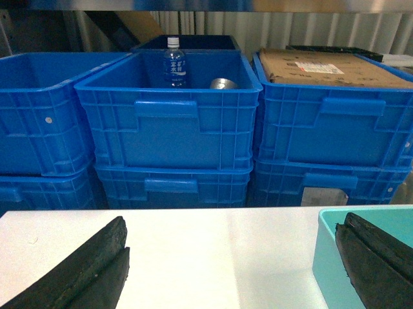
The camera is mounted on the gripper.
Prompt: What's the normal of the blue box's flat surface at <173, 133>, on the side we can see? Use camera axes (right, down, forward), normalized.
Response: [-0.03, 0.54, -0.84]

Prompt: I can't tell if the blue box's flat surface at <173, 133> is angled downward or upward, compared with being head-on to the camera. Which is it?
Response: Down

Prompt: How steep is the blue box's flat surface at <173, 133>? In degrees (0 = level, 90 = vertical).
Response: 89°

